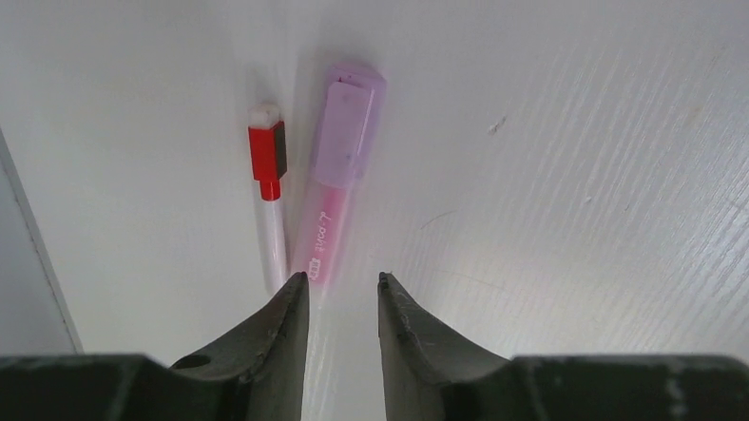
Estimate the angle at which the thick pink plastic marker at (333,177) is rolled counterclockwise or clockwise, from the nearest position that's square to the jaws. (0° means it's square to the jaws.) 14° CW
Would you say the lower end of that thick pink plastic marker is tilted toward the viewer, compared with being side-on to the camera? nope
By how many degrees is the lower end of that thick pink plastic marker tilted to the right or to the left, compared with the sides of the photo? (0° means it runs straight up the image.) 14° left
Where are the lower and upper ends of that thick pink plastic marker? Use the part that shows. (308,282) and (360,66)
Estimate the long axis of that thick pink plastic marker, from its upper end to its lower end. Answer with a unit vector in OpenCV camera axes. [-0.26, 0.82, 0.51]
